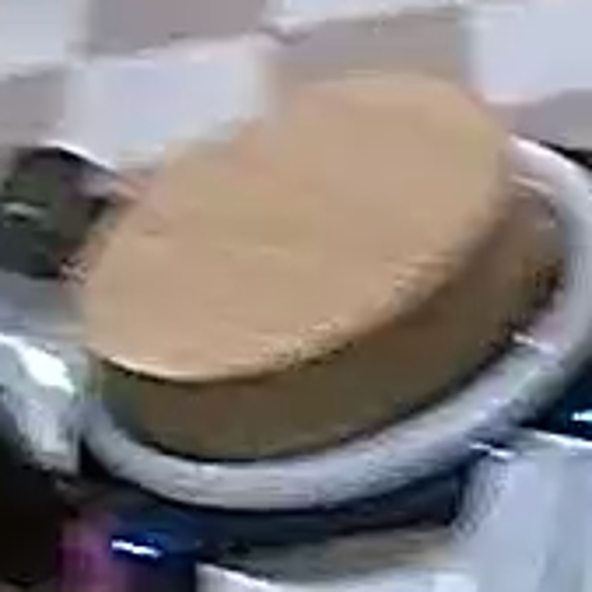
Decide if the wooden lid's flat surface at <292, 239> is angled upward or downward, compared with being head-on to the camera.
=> Up
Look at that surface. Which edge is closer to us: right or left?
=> Right
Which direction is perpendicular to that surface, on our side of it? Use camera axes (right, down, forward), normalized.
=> x=-0.38, y=-0.74, z=-0.56
